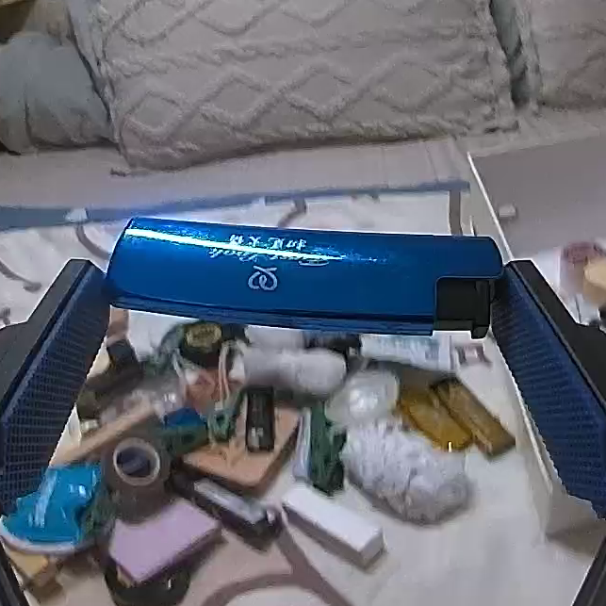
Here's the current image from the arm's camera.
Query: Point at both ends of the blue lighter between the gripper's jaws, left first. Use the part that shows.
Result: (105, 264) and (505, 285)
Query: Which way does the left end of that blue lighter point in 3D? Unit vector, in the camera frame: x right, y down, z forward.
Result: (-0.99, -0.06, 0.10)
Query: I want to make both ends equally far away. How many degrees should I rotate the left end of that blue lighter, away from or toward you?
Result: turn it toward me by 6°
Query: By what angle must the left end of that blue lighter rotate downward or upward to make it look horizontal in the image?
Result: turn it down by 3°
